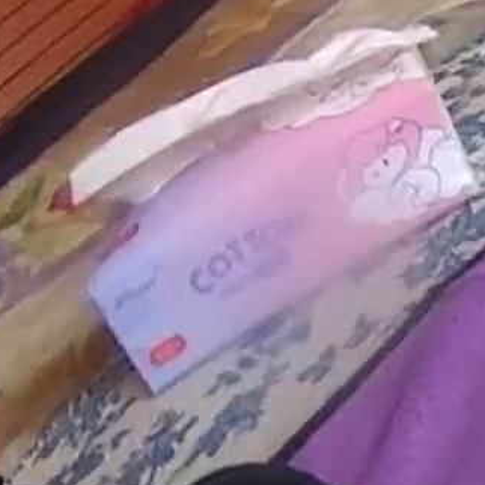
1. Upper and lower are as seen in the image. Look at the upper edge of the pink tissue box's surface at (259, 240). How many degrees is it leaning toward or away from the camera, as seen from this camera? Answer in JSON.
{"direction": "toward", "degrees": 21}
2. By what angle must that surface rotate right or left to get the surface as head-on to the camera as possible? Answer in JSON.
{"turn": "right", "degrees": 1}
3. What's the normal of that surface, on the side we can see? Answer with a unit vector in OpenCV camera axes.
[-0.02, 0.36, -0.93]
